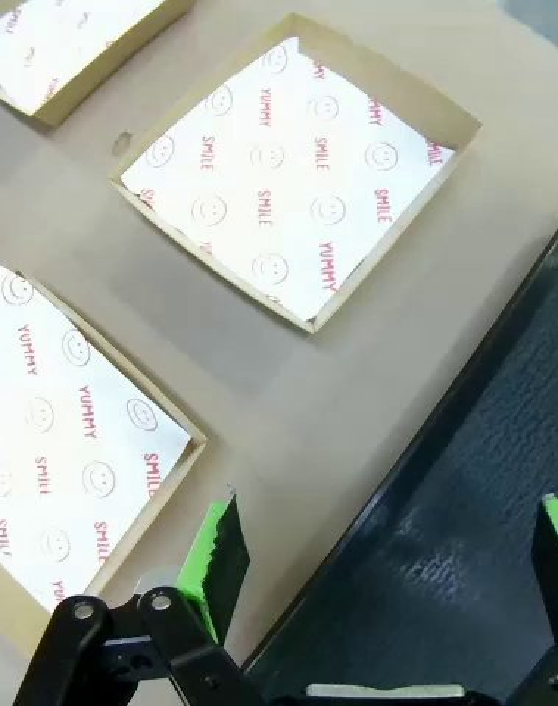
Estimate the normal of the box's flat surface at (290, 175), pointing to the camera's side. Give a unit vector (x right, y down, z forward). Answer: x=-0.05, y=-0.17, z=-0.99
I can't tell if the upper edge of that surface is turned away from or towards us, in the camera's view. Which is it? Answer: Away
